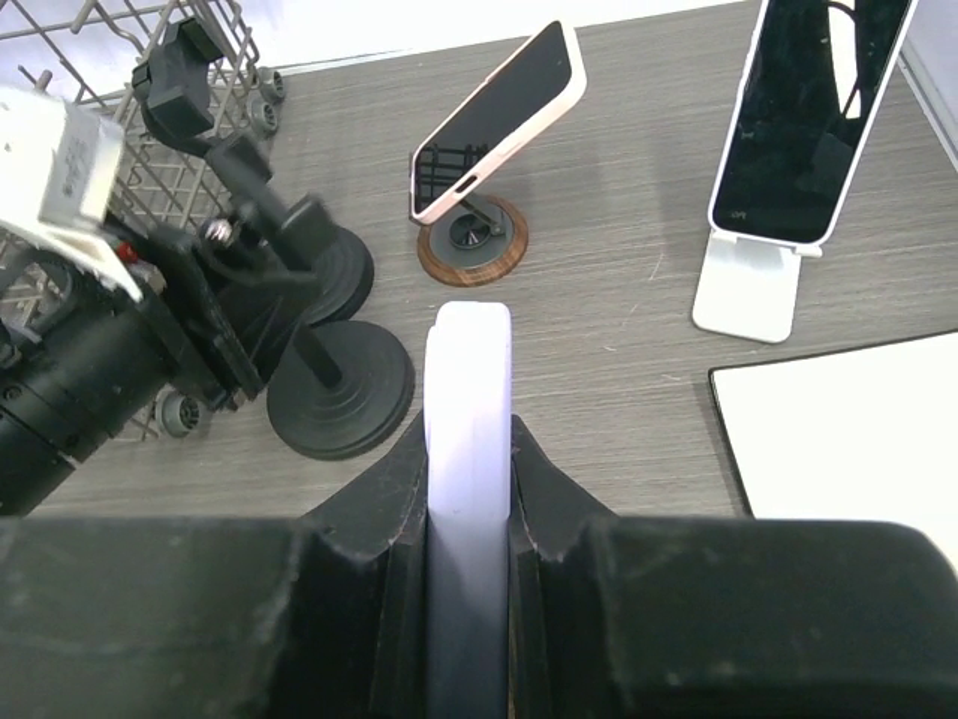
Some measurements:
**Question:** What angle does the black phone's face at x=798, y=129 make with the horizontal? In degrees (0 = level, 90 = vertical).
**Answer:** 55 degrees.

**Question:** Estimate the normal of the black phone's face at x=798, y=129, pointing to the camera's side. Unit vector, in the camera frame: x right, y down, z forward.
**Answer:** [-0.35, 0.43, -0.83]

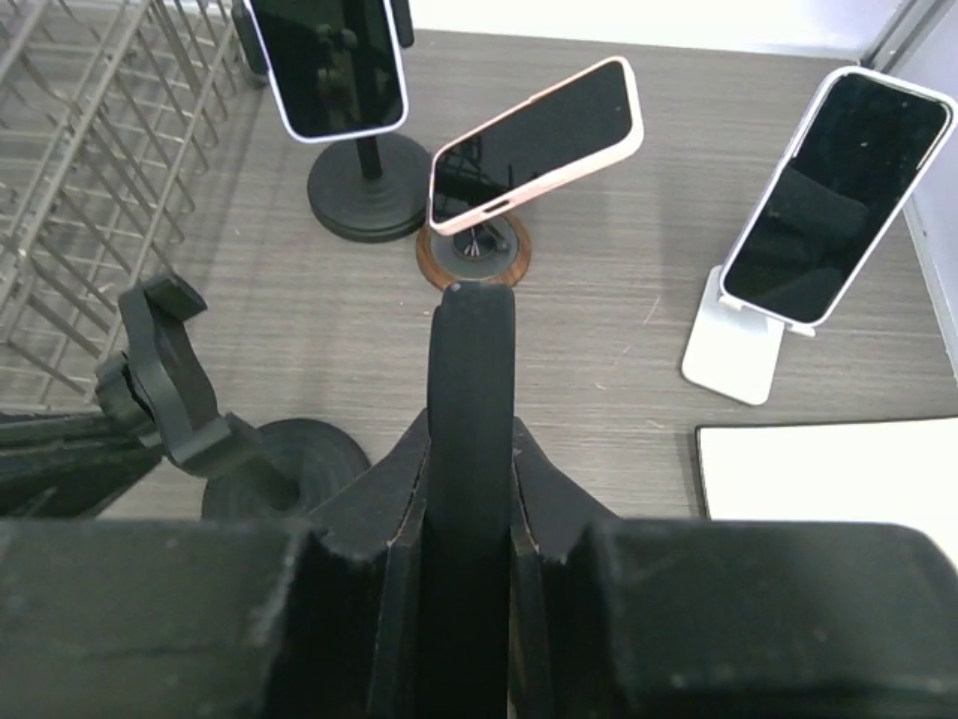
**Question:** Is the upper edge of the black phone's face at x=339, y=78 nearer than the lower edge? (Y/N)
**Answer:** Y

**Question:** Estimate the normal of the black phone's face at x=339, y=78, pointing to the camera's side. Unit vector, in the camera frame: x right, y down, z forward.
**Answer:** [0.14, 0.70, -0.70]

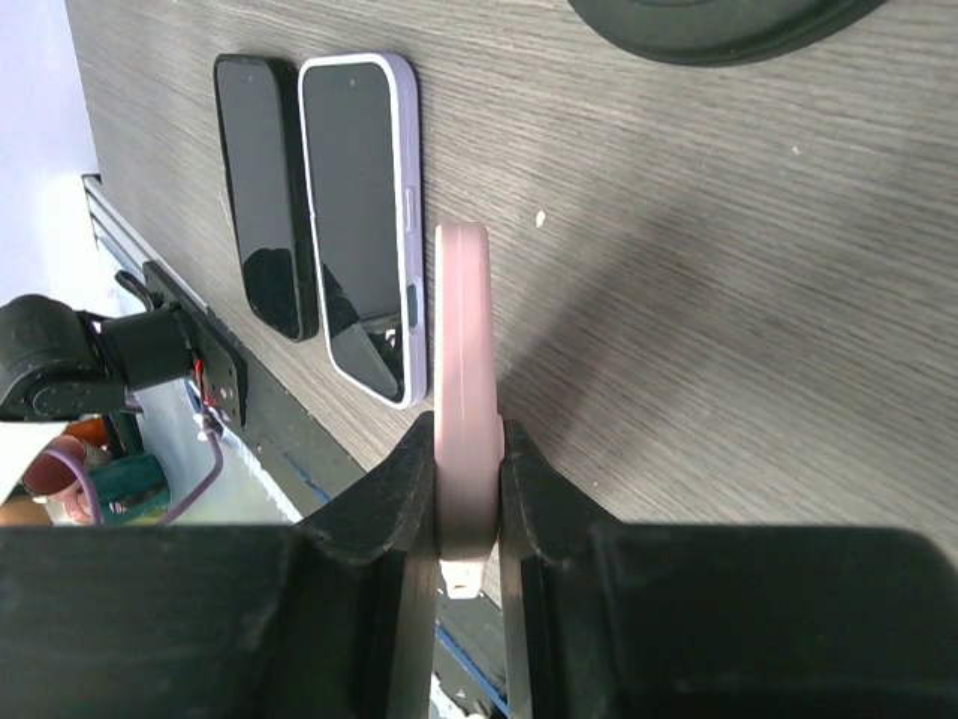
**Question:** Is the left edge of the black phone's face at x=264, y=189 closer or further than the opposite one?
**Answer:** Further.

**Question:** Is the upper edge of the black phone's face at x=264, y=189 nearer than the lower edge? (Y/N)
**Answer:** Y

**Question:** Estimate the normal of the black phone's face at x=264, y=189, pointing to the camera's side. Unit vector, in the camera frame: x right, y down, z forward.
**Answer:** [-0.71, 0.29, -0.64]

